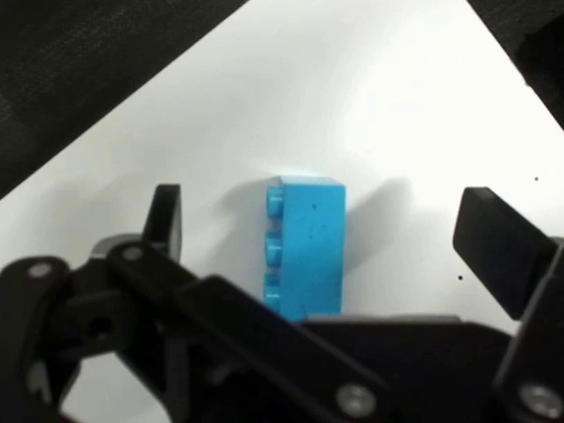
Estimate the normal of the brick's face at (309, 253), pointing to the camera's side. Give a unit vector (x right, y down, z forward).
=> x=0.07, y=0.15, z=-0.99
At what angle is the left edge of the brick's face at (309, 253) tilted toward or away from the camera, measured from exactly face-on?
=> toward the camera by 7°
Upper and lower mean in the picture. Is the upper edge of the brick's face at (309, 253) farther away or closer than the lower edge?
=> closer
